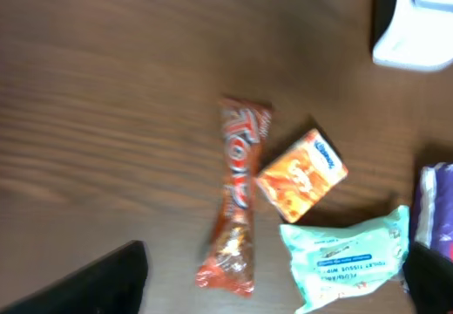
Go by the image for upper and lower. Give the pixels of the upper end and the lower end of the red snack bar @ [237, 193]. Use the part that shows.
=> [248, 100] and [225, 295]
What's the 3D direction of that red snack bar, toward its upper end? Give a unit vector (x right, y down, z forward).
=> [0.12, -0.99, 0.07]
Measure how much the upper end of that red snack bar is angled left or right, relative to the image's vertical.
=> Right by 7°.
